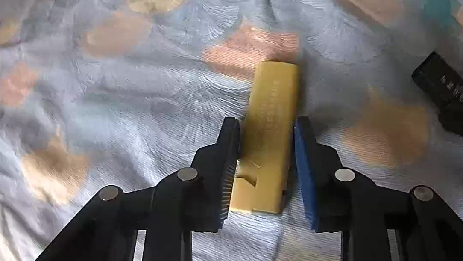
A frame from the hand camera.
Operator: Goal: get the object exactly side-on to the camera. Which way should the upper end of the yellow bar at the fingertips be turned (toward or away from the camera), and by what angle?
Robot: Turn it 17° toward the camera.
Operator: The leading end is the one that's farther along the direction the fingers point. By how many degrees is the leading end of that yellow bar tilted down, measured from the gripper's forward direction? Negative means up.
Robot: -41
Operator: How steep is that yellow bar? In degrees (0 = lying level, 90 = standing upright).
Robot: 2°.
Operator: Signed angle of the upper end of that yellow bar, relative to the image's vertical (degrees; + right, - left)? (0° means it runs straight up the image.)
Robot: 8
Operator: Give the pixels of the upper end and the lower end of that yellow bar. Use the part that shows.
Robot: (278, 60) and (255, 216)
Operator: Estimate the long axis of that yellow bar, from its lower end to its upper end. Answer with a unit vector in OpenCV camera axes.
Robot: x=0.19, y=-0.94, z=0.28
